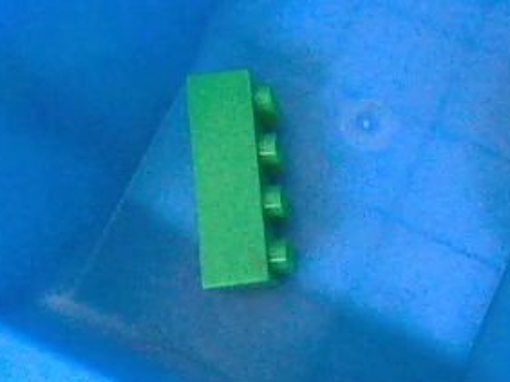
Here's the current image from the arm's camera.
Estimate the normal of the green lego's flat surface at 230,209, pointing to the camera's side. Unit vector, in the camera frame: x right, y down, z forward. [-0.16, -0.13, -0.98]
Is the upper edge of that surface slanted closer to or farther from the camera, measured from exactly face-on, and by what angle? farther from the camera by 6°
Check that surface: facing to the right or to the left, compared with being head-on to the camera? to the left
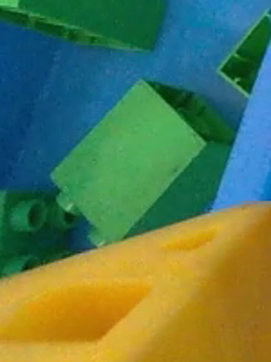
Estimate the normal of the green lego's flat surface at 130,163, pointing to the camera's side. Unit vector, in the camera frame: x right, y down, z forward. [-0.51, -0.05, -0.86]
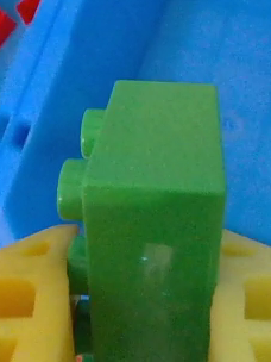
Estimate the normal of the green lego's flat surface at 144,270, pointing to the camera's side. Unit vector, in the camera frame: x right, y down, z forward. [-0.10, 0.58, -0.81]
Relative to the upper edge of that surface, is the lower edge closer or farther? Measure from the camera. farther
